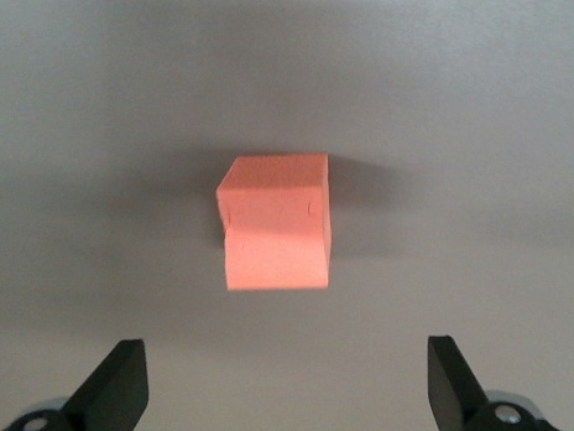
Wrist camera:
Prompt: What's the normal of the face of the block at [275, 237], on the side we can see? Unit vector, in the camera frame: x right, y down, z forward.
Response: (-0.14, 0.37, -0.92)

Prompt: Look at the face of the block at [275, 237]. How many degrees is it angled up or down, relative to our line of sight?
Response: down by 25 degrees

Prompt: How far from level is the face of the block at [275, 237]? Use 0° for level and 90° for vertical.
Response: 3 degrees

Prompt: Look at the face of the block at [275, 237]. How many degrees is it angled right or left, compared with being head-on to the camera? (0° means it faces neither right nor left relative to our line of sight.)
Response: left by 10 degrees

